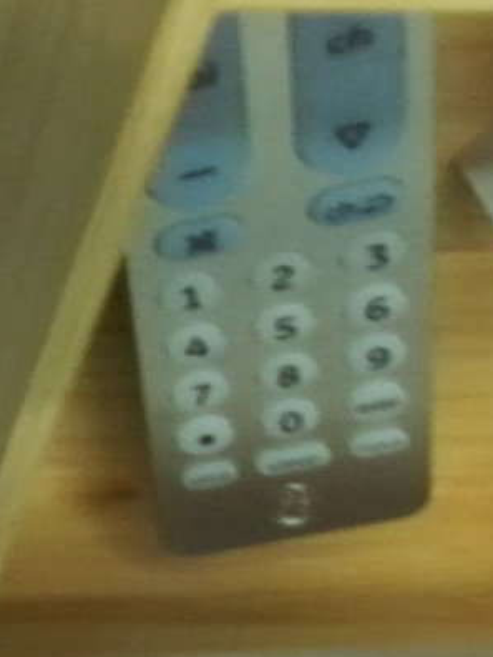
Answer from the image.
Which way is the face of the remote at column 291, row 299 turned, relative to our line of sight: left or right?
right
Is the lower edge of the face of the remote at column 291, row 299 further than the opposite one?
yes
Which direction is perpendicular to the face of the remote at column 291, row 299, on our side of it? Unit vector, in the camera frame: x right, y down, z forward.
(0.29, 0.63, -0.72)
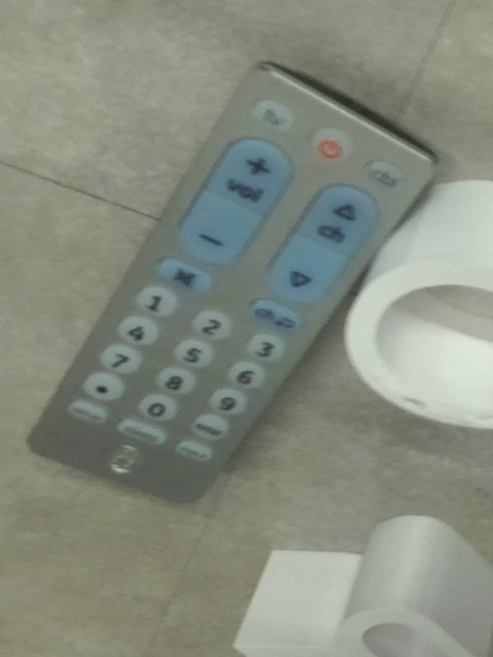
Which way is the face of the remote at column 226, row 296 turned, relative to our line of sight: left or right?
left
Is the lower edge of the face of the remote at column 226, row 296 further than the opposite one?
yes
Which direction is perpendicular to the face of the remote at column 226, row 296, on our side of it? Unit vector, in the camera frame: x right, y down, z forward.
(-0.28, 0.60, -0.75)
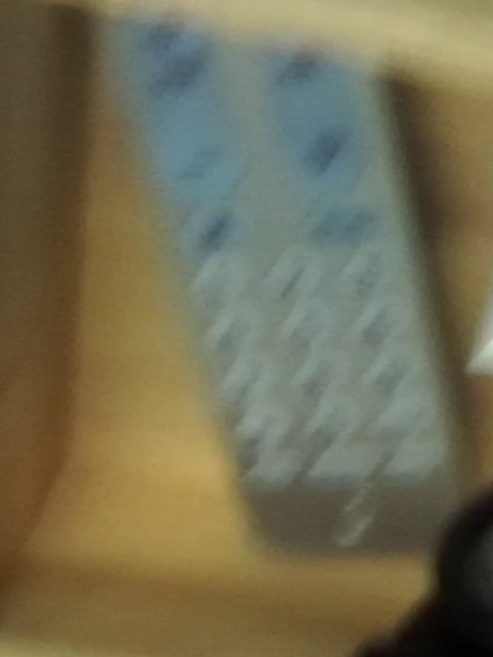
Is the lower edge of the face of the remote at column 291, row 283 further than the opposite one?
yes
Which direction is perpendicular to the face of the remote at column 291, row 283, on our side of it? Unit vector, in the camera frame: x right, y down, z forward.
(-0.25, 0.68, -0.69)
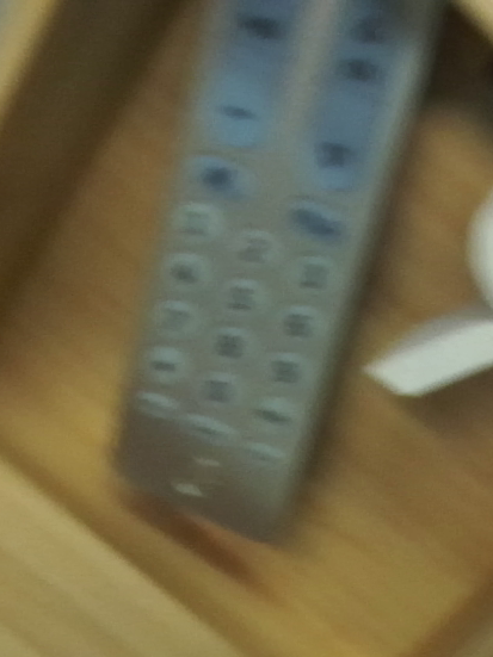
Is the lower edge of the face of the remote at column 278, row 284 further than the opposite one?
yes
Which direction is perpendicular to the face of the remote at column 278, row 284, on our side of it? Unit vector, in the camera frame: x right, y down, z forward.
(-0.34, 0.26, -0.90)
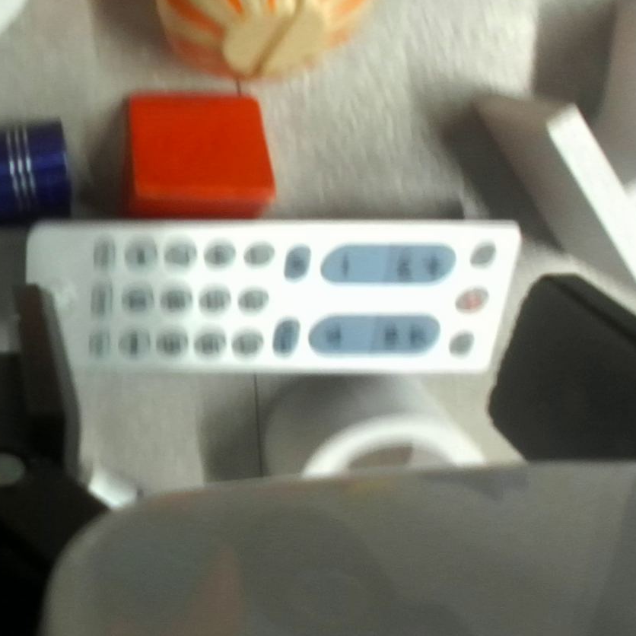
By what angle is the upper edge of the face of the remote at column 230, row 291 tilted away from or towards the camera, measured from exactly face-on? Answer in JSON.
{"direction": "towards", "degrees": 19}
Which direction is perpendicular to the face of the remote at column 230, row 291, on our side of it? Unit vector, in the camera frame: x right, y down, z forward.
(0.31, 0.35, -0.88)
